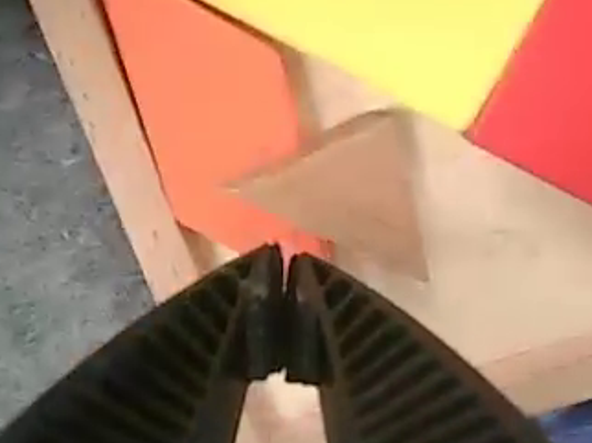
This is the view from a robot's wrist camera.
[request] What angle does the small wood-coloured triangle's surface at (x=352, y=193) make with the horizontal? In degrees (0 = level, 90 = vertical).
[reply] 3°
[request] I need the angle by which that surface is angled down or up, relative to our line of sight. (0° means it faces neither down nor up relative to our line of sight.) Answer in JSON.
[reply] {"direction": "down", "degrees": 21}
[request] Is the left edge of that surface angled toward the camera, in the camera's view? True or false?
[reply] true
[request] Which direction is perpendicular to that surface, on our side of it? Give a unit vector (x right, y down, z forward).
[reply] x=0.09, y=0.39, z=-0.92
